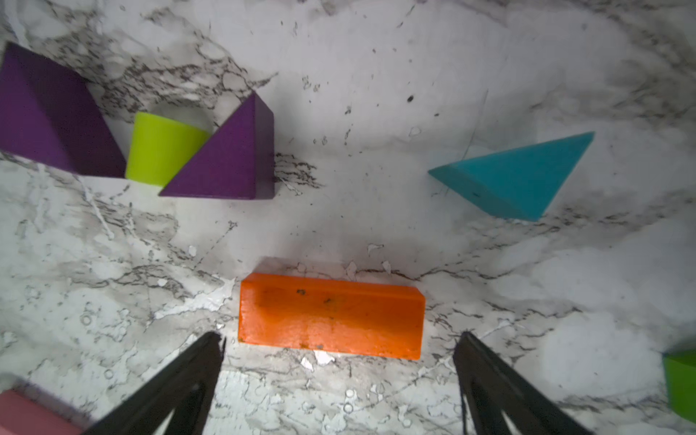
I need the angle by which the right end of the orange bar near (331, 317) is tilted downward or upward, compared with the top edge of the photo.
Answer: down by 6 degrees
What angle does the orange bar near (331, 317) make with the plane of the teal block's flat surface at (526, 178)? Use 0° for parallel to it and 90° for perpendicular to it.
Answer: 2 degrees
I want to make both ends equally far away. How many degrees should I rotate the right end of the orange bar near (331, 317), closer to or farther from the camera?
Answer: turn it farther from the camera by 2 degrees
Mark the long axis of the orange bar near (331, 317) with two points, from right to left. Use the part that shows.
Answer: (426, 327) and (236, 308)
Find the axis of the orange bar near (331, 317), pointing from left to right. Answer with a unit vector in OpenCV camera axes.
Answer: [1.00, 0.08, 0.00]
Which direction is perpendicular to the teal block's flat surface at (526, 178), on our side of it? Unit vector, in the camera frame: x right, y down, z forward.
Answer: [0.02, 0.07, -1.00]
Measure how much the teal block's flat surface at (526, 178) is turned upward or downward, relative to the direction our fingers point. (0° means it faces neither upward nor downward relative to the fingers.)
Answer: up by 24 degrees
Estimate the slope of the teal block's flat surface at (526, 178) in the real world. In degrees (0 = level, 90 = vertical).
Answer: 1 degree
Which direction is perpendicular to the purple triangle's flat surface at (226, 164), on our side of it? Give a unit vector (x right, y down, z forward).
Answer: [0.01, 0.05, -1.00]
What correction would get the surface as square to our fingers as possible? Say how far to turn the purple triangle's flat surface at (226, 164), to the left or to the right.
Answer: 0 degrees
